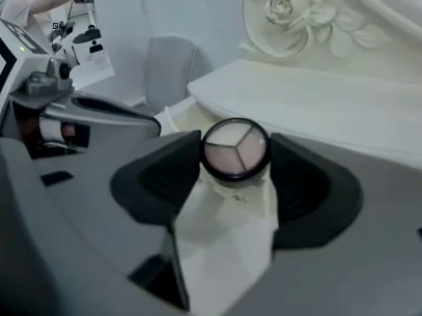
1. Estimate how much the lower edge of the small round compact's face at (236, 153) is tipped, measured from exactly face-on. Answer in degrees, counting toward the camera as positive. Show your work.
Normal (right, down, forward): (-0.16, -0.16, -0.97)
Result: 10
